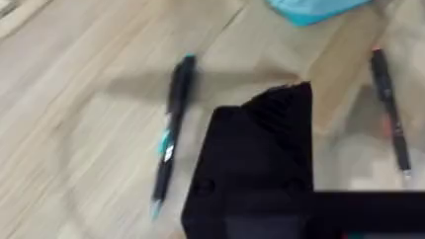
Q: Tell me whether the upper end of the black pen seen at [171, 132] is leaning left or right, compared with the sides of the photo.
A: Right
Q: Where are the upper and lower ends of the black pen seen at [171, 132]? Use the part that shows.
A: [187, 54] and [154, 218]
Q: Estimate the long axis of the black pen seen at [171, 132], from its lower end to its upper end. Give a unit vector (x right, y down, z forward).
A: [0.15, -0.99, 0.03]
